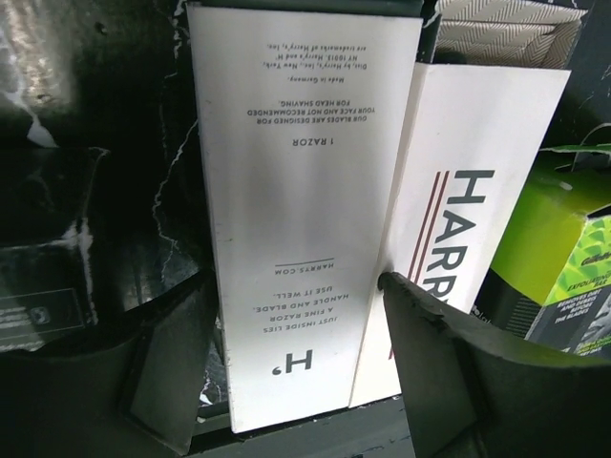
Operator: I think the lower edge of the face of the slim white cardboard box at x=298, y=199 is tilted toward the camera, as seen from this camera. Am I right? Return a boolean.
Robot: false
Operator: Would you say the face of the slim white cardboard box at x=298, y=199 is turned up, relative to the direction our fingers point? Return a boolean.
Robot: true
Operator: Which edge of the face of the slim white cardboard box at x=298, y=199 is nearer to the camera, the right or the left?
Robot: the left edge
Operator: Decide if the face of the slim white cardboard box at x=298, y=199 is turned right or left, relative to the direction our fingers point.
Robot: right
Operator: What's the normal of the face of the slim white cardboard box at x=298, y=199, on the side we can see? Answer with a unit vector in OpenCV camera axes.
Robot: (0.32, 0.52, -0.80)
